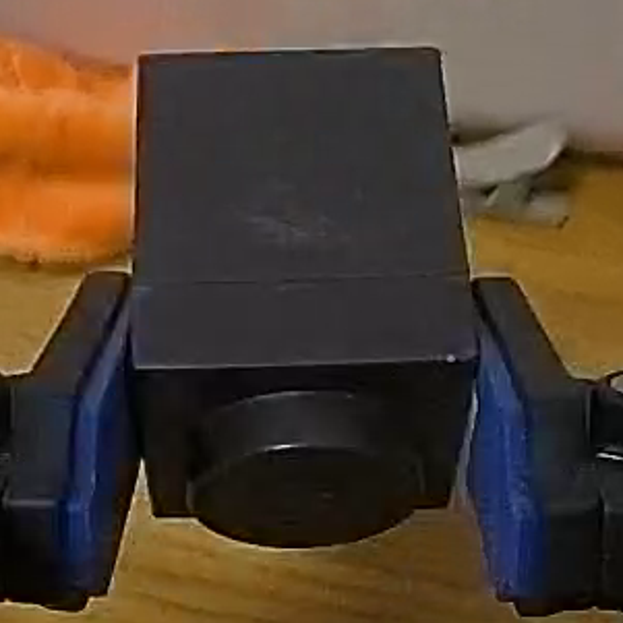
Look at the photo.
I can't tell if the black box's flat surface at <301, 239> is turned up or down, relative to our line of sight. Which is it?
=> Up.
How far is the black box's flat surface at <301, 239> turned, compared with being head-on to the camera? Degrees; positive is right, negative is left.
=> -1
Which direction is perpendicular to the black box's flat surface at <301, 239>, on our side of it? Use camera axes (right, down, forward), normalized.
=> x=-0.01, y=-0.61, z=-0.80
